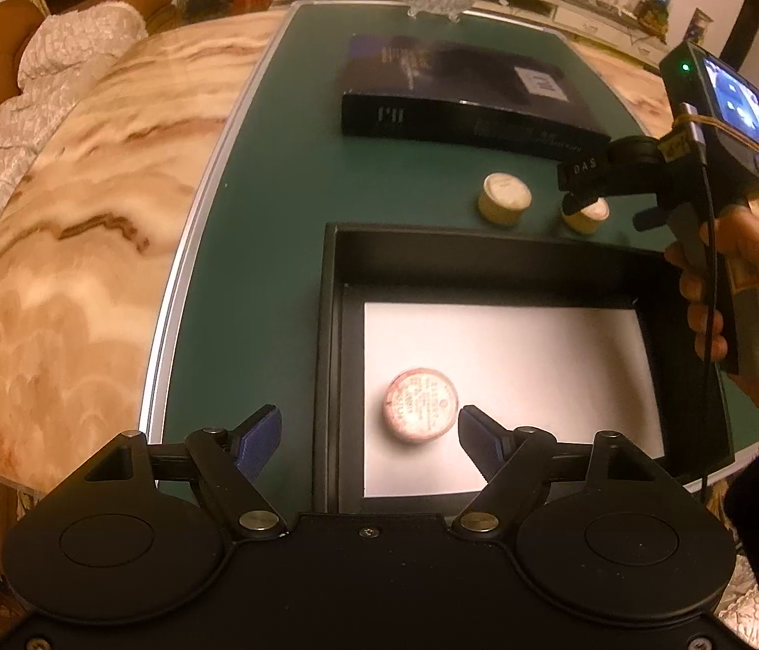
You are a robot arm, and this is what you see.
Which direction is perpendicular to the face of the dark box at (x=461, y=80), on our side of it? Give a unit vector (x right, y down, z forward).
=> (0.07, -0.41, -0.91)
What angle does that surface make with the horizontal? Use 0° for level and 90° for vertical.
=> 1 deg
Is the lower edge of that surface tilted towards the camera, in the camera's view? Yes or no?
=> yes
